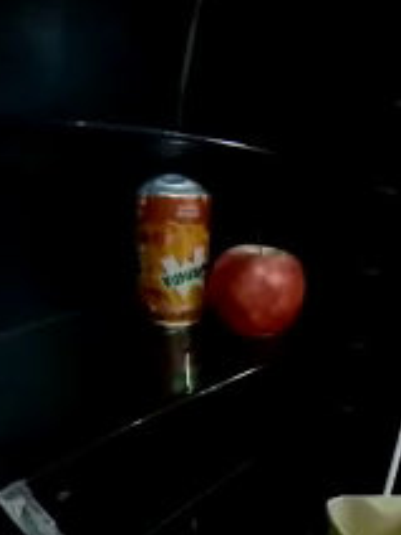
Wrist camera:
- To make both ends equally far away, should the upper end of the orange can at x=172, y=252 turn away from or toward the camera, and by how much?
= turn it 6° away from the camera
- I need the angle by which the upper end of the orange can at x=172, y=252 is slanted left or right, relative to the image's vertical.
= 2° right
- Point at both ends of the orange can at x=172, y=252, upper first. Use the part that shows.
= x=177, y=175 and x=172, y=327
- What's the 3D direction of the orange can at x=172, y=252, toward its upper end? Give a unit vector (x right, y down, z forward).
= [0.04, -0.99, -0.14]
